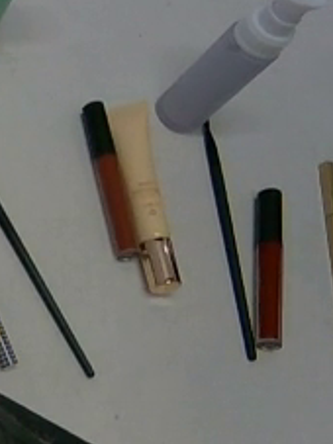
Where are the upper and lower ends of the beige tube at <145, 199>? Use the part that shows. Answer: <124, 104> and <165, 294>
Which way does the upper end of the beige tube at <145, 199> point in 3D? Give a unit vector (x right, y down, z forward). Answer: [-0.20, -0.89, 0.41]
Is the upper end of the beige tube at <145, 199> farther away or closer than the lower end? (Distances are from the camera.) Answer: farther away
